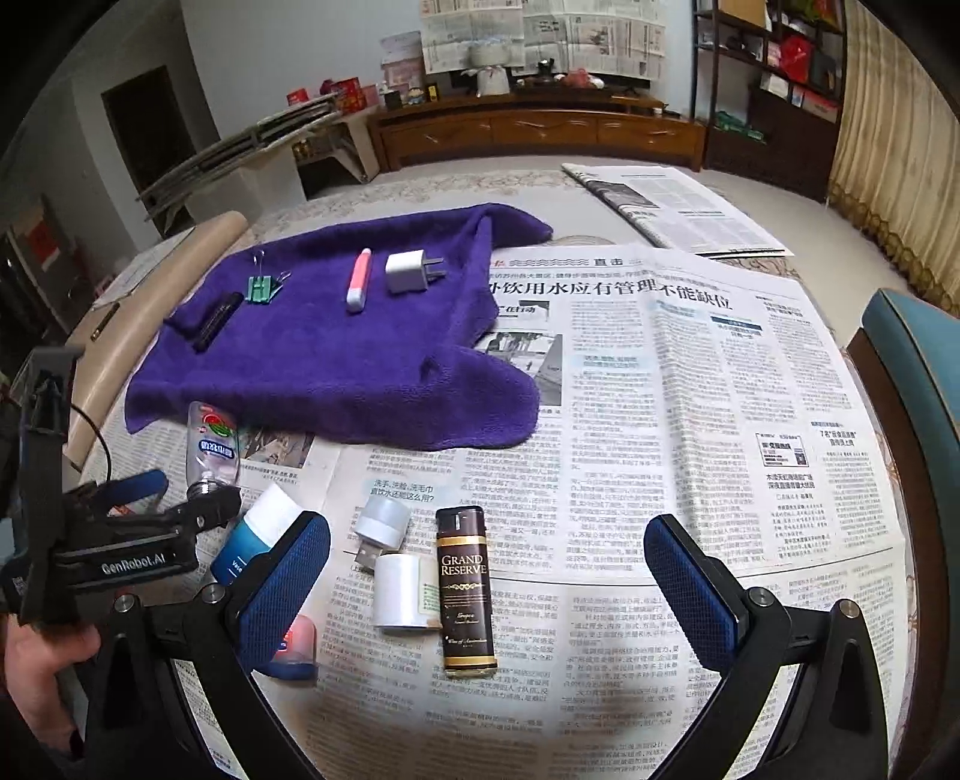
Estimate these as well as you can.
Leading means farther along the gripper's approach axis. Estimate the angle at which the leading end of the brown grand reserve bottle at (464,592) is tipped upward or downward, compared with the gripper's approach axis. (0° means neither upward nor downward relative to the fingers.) 40 degrees upward
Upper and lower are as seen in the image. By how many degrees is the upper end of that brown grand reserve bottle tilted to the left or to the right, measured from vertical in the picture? 3 degrees to the left
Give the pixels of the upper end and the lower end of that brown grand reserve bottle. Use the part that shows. (460,506) and (469,677)
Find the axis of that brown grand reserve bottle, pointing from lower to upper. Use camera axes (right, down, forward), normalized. x=-0.06, y=-0.78, z=0.62
